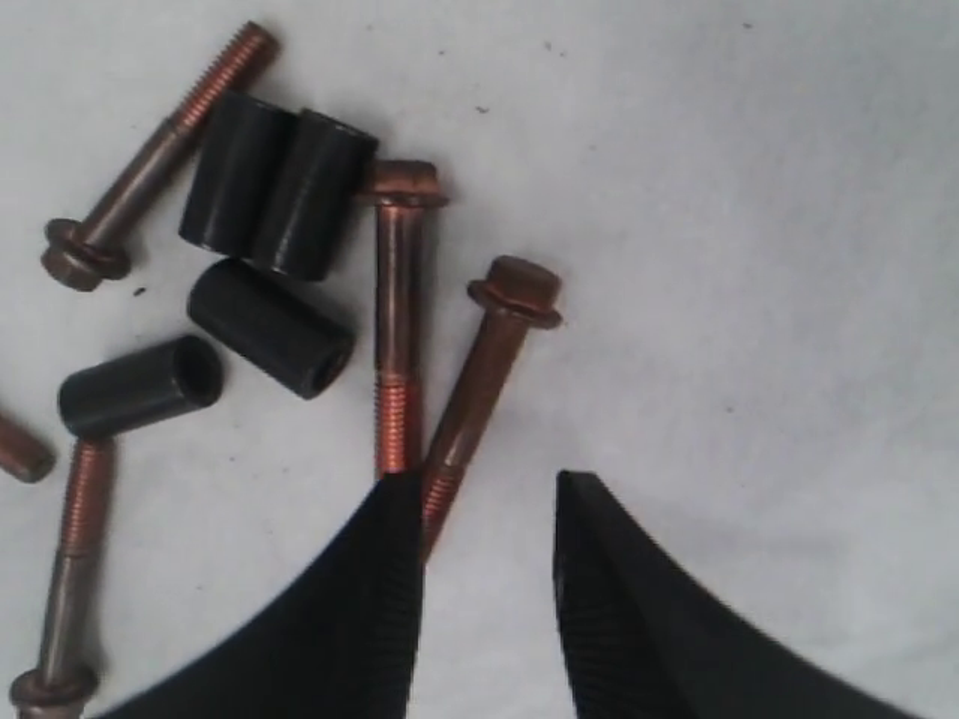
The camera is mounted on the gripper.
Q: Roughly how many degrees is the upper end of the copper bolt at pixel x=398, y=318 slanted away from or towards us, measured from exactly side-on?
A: 12 degrees towards us
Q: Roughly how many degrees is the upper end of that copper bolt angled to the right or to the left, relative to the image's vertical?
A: 0 degrees
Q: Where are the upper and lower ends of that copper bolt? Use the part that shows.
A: x=398, y=160 and x=397, y=476
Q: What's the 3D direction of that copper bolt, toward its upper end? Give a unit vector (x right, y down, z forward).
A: (0.03, -0.97, -0.26)
